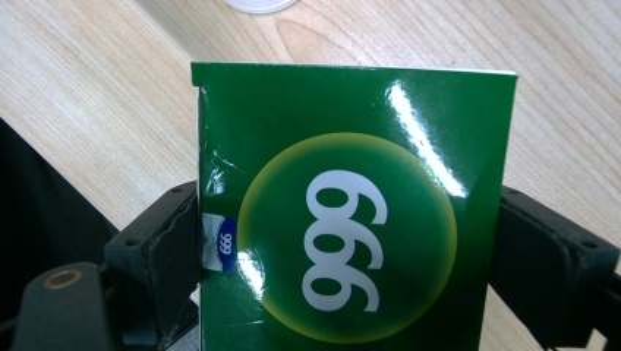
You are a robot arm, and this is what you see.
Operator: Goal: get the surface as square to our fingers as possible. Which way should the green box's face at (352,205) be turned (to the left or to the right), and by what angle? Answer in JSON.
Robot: {"turn": "right", "degrees": 3}
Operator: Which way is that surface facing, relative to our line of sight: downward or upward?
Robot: down
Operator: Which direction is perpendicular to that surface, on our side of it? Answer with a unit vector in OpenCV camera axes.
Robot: [-0.04, 0.14, -0.99]
